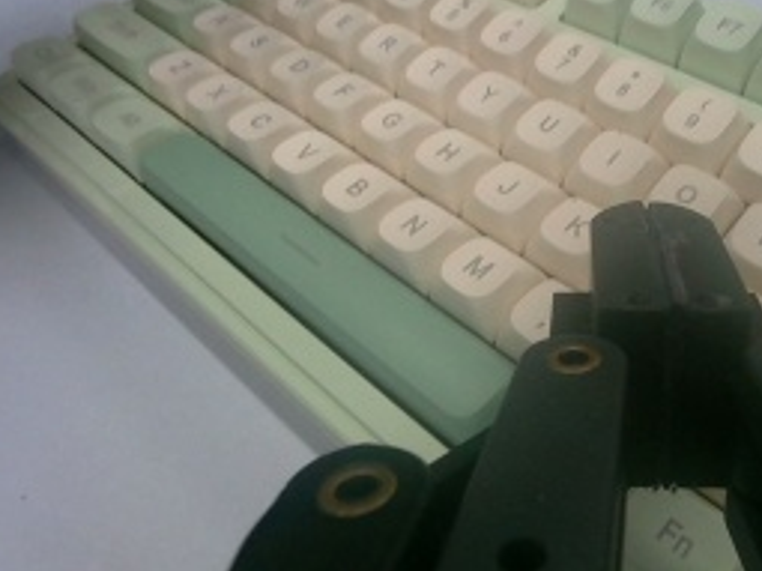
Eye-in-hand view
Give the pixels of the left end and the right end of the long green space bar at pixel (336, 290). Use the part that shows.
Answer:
(151, 144) and (495, 415)
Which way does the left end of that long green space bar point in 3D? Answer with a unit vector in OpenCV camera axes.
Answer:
(-0.61, -0.48, 0.63)
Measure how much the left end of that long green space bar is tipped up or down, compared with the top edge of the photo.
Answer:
38 degrees up
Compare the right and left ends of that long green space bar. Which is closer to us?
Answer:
right
